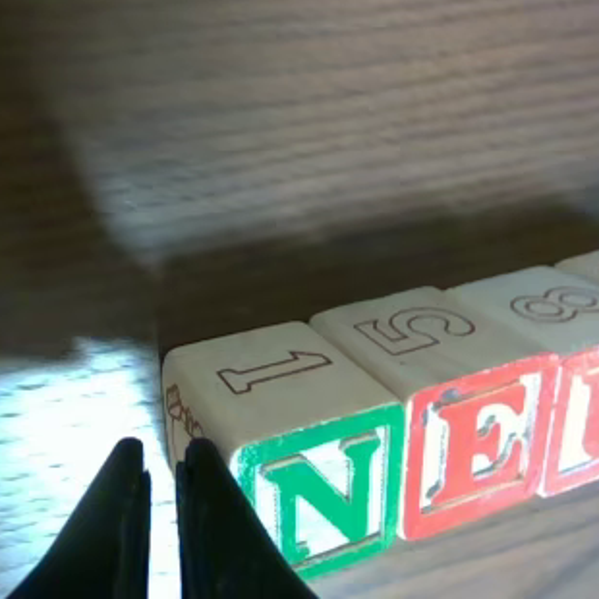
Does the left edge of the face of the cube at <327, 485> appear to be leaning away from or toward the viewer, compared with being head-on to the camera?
toward
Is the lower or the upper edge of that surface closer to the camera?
upper
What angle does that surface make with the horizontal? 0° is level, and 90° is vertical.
7 deg
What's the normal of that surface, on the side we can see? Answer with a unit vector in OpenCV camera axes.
[0.50, 0.26, -0.83]
